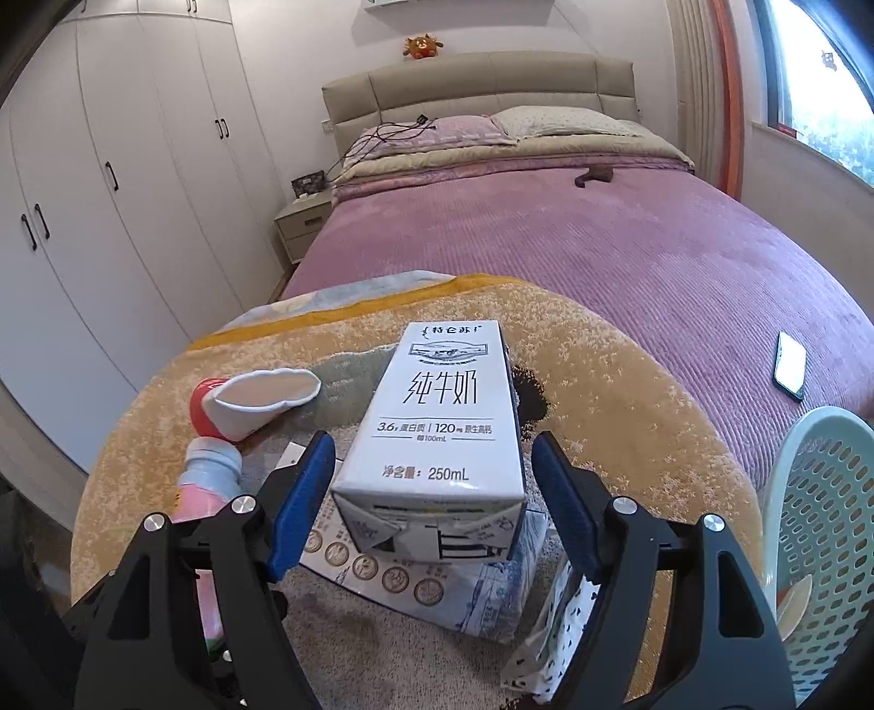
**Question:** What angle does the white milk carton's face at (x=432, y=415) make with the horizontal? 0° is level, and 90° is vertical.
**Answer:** 18 degrees.

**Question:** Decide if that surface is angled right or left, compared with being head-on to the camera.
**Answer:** Left.

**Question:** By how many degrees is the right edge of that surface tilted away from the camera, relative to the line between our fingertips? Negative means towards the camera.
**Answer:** -5

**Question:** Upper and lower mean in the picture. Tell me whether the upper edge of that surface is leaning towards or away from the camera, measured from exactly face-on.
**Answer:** Away.

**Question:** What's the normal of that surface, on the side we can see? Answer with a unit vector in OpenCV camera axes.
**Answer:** x=-0.09, y=-0.89, z=-0.45

